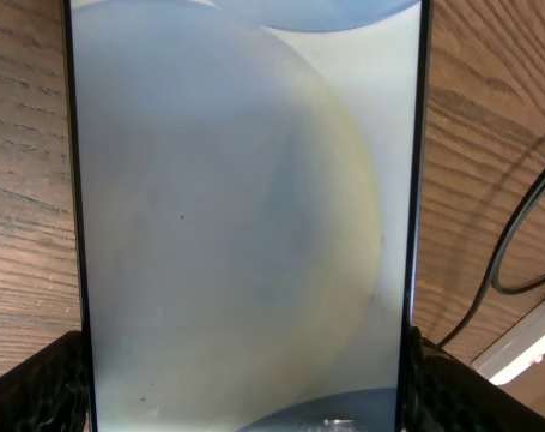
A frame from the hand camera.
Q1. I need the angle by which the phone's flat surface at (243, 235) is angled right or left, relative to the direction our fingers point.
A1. 2° left

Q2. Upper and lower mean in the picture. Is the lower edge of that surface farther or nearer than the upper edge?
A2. farther

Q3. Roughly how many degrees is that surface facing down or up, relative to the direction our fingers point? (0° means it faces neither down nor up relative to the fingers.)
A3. 17° up

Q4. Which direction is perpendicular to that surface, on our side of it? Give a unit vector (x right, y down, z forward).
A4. [0.02, 0.16, -0.99]

